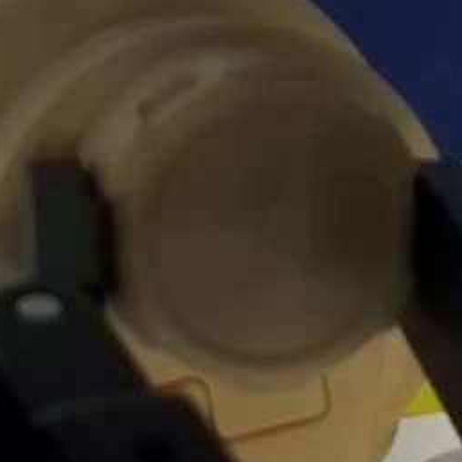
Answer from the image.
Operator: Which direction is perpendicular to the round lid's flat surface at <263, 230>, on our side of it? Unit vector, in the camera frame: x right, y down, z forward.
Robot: [0.34, 0.14, -0.93]
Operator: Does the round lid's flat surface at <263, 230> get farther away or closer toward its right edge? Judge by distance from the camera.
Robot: Farther away.
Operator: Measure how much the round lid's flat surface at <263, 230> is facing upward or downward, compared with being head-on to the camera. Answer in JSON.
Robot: {"direction": "down", "degrees": 9}
